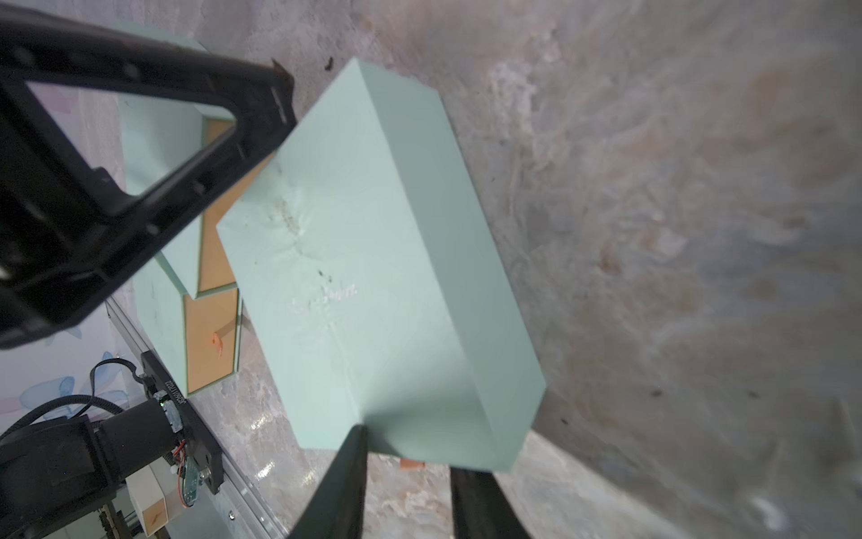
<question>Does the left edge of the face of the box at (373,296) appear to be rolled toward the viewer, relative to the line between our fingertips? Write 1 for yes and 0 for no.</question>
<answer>0</answer>
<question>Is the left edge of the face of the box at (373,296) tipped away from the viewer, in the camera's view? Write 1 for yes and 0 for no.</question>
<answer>1</answer>
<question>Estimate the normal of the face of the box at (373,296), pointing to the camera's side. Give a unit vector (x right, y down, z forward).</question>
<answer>x=-0.54, y=0.22, z=-0.81</answer>
